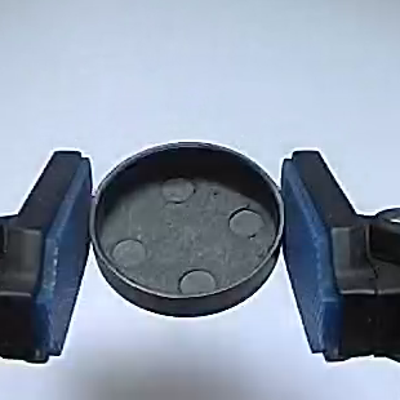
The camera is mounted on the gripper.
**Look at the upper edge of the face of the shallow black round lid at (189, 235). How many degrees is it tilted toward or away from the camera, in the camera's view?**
28° away

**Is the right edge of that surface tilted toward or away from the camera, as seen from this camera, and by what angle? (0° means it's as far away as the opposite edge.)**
4° toward

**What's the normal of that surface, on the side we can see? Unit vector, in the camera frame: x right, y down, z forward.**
(-0.05, -0.50, -0.87)

